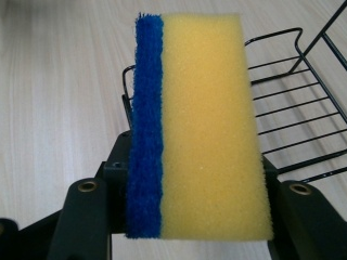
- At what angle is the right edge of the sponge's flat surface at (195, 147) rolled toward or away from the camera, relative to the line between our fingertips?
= 0 degrees
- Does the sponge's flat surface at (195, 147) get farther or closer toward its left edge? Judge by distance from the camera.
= closer
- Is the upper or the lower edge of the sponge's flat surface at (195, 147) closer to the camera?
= the lower edge
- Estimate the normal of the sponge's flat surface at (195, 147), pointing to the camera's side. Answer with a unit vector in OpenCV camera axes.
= [0.07, -0.30, -0.95]
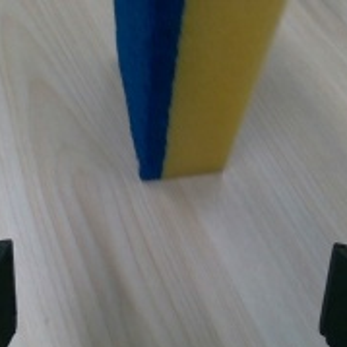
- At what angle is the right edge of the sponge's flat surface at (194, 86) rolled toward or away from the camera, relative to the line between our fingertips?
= away from the camera by 8 degrees
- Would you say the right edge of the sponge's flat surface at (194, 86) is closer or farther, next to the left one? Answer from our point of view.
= farther
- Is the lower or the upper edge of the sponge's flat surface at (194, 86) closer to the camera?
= the upper edge
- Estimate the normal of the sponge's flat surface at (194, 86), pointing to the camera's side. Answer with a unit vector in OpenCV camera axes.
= [0.19, 0.85, -0.49]
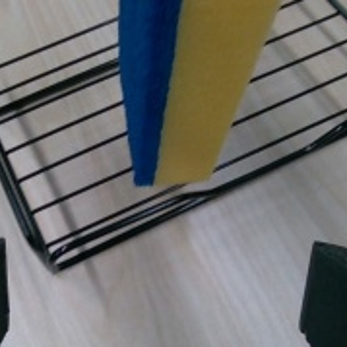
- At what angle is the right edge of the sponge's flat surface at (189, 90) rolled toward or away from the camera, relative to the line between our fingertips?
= away from the camera by 2 degrees
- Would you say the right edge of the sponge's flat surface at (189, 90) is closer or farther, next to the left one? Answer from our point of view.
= farther
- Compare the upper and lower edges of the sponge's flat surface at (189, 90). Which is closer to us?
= the upper edge
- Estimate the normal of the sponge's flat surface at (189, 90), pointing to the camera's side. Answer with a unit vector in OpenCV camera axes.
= [0.09, 0.85, -0.52]
